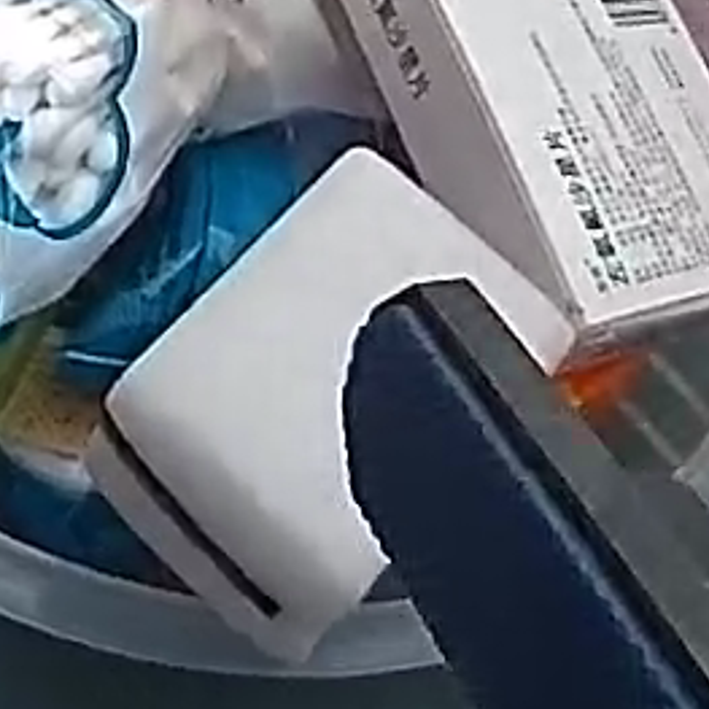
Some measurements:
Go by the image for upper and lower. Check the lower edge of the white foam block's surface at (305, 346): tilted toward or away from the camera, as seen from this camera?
toward

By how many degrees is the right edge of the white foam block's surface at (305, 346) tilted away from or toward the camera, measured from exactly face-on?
24° away

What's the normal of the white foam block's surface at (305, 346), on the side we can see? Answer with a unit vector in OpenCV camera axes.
x=0.40, y=-0.38, z=-0.83

